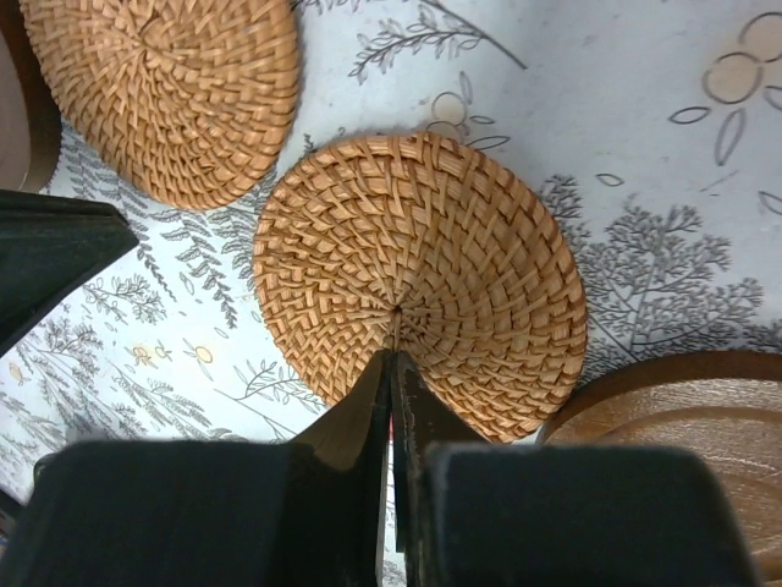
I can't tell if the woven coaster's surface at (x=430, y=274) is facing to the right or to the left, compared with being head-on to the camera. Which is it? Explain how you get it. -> Normal (right, down, forward): [-0.38, 0.42, -0.82]
Result: to the left
